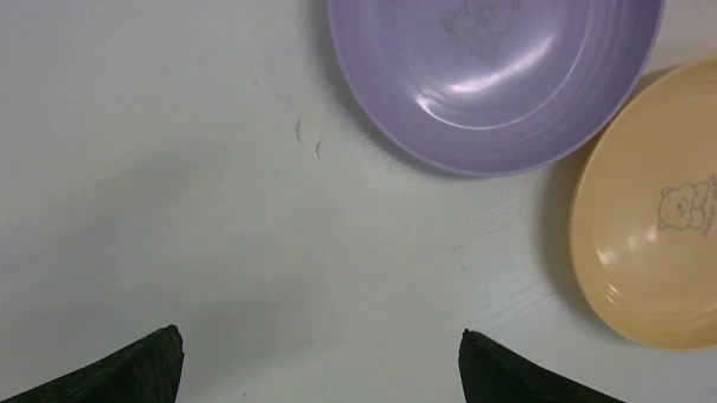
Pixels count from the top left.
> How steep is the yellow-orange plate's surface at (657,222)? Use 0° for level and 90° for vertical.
2 degrees.
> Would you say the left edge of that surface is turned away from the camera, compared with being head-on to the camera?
No.
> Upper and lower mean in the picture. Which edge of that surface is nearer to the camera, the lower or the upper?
Upper.
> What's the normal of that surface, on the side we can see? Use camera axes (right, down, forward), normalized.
[0.13, 0.08, -0.99]
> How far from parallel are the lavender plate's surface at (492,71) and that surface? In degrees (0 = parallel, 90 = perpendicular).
1 degree.
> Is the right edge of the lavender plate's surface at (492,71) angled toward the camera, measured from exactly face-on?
No.
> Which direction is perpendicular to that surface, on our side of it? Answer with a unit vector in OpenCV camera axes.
[0.11, 0.08, -0.99]
